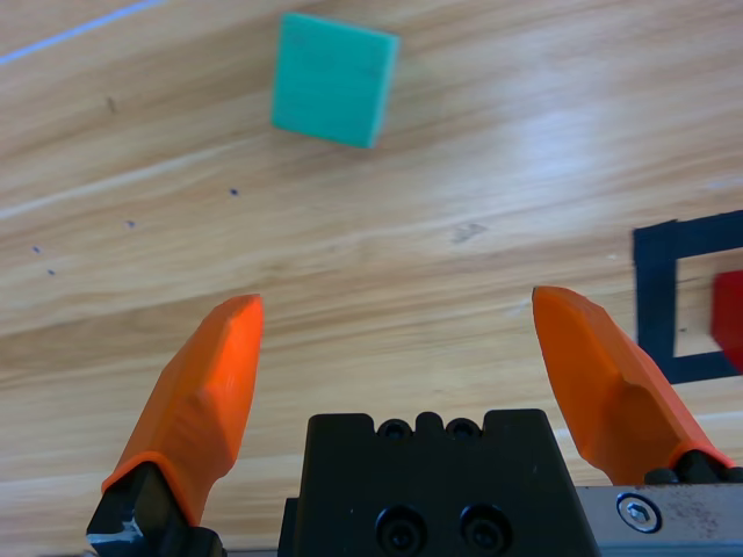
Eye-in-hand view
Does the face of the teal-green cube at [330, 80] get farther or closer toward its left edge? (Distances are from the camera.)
farther

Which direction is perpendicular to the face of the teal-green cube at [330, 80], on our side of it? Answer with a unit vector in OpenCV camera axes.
x=-0.13, y=0.47, z=-0.87

